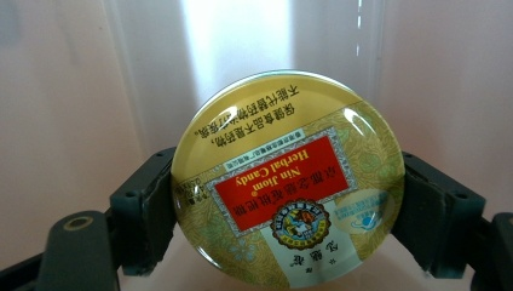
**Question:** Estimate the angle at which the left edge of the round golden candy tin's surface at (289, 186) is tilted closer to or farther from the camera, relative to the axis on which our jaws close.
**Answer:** farther by 2°

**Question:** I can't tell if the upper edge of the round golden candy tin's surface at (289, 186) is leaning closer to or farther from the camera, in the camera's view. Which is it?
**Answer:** closer

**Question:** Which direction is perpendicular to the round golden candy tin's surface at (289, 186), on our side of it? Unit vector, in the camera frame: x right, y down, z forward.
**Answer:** x=-0.02, y=0.28, z=-0.96

